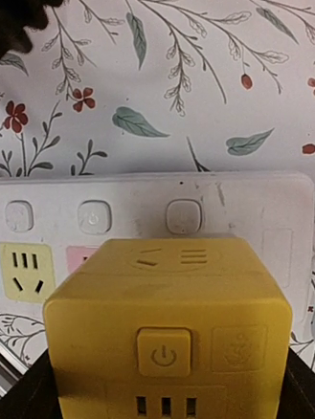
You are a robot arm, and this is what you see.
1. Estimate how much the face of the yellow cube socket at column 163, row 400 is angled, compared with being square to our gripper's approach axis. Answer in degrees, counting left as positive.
4
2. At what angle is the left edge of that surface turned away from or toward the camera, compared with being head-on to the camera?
5° away from the camera
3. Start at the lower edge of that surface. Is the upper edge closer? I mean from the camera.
Yes
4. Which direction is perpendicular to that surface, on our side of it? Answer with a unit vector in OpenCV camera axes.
[-0.09, 0.07, -0.99]
